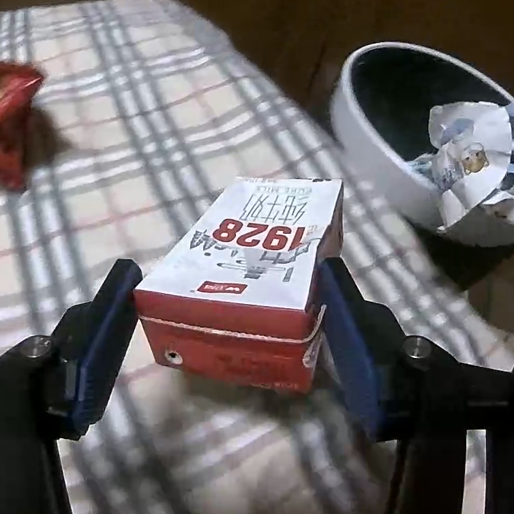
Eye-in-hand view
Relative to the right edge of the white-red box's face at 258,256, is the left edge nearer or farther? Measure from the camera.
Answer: farther
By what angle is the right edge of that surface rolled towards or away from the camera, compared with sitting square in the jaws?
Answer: towards the camera by 8 deg
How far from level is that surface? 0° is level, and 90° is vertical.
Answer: 32 deg
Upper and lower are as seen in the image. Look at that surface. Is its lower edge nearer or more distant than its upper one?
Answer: nearer
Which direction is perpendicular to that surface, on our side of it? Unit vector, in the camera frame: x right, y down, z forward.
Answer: (-0.09, -0.85, -0.52)
